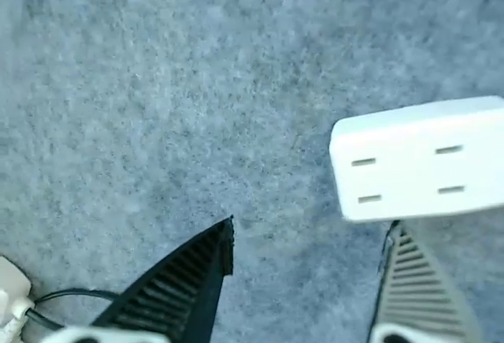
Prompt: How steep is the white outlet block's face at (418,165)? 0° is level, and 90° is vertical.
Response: 1 degree.

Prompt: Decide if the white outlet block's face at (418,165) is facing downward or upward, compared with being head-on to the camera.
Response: Down.

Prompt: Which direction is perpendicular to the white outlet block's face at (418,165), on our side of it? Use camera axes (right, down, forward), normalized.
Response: [-0.28, 0.36, -0.89]

